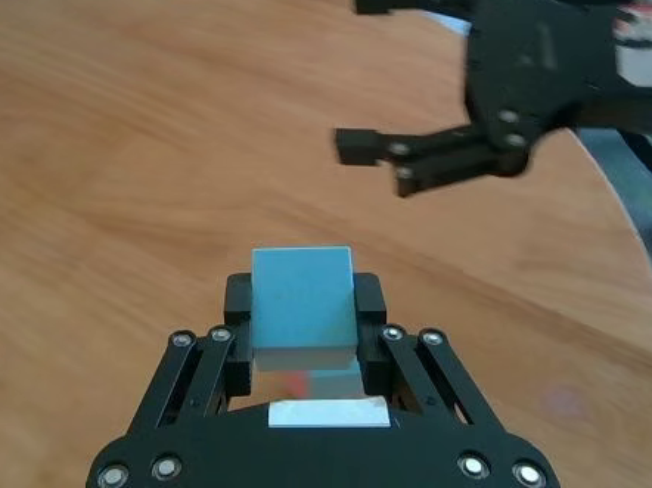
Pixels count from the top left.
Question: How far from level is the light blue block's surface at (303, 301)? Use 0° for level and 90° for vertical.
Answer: 8°

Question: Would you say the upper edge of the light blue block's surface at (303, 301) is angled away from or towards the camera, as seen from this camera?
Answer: Away

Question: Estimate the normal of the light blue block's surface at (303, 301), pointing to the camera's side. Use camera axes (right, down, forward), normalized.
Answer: (0.02, -0.41, -0.91)

